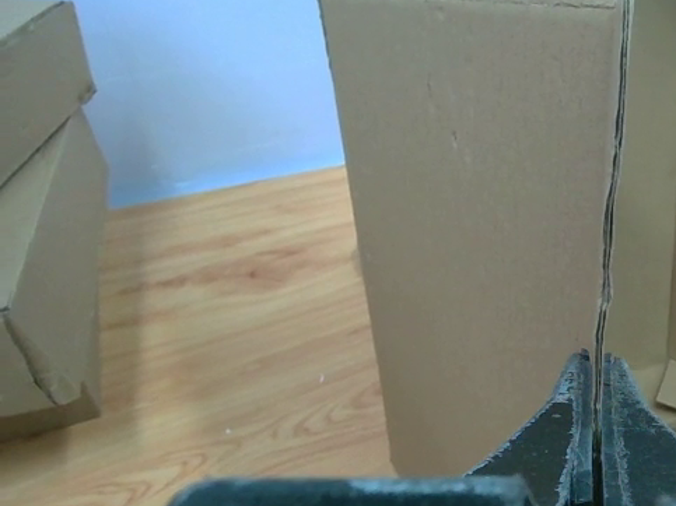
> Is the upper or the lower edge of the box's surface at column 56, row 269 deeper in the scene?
the upper edge
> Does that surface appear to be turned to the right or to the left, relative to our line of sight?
to the right
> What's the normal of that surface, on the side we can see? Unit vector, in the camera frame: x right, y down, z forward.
(0.97, -0.25, 0.01)
